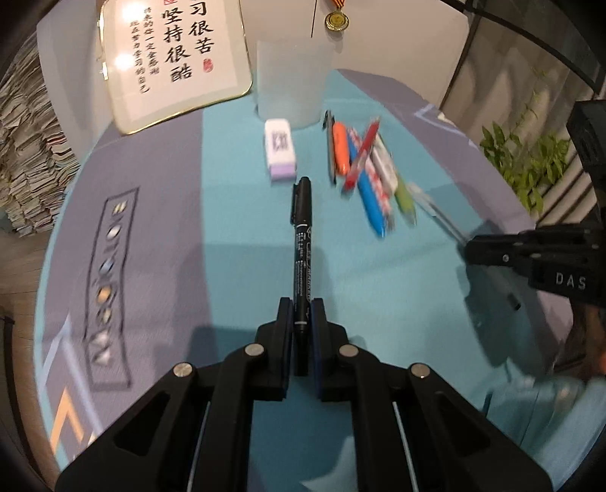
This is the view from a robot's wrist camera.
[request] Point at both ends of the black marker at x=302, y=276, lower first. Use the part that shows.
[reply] x=301, y=375 and x=304, y=176
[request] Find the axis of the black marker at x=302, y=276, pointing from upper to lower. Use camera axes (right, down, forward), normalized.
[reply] [-0.01, 0.87, -0.49]
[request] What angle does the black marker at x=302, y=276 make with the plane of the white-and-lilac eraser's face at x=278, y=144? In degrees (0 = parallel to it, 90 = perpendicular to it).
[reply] 5 degrees
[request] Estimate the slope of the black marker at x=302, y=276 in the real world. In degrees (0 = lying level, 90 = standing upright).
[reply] 2 degrees
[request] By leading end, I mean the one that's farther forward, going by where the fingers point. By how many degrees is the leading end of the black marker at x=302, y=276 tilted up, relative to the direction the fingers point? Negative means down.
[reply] 45
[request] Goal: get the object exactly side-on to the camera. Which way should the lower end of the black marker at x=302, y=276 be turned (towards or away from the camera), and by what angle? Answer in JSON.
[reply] {"turn": "away", "degrees": 27}
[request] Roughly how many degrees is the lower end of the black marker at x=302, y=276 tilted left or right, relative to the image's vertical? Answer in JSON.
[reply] {"direction": "left", "degrees": 1}
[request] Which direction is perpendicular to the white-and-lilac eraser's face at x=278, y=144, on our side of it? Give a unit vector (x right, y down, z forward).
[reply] [0.09, -0.42, -0.90]
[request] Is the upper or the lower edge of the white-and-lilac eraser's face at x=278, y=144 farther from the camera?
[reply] The upper edge
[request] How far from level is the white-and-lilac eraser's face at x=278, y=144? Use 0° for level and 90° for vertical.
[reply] 6 degrees
